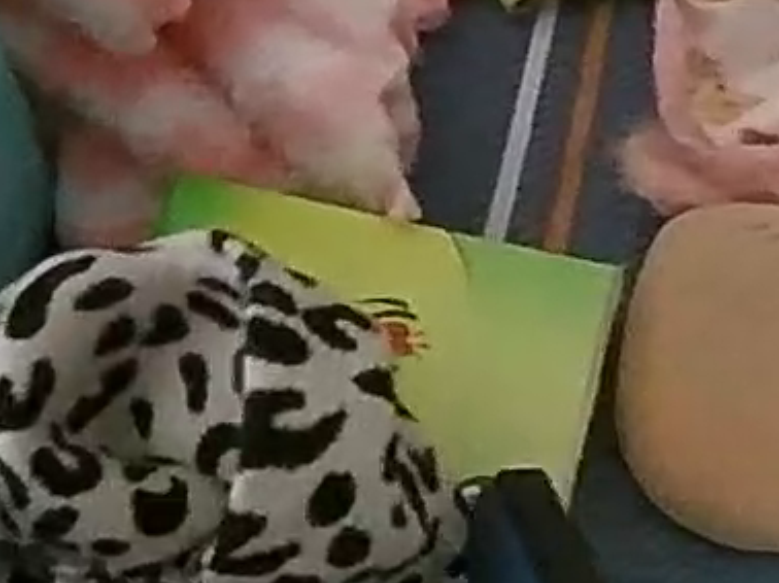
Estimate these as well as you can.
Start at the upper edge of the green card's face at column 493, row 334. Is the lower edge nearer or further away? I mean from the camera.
nearer
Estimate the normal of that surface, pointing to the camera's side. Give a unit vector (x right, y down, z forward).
x=-0.03, y=-0.39, z=-0.92
